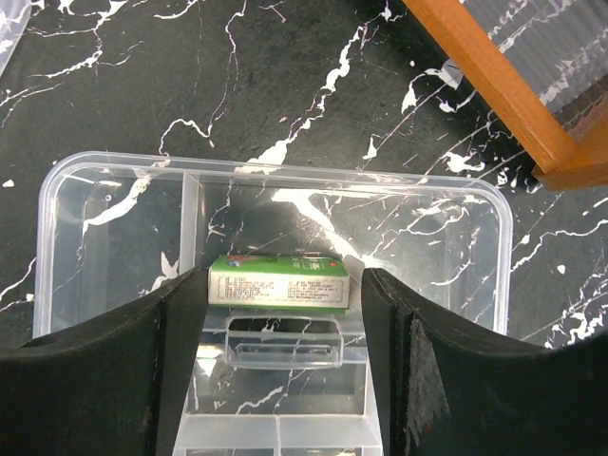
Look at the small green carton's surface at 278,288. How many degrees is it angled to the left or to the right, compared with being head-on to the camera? right by 1 degree
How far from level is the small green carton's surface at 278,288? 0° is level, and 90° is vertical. 3 degrees
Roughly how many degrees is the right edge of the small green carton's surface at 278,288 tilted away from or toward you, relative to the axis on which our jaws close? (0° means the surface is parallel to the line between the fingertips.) away by 3 degrees
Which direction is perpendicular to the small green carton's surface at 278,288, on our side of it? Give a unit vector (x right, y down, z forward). [0.08, 0.04, -1.00]
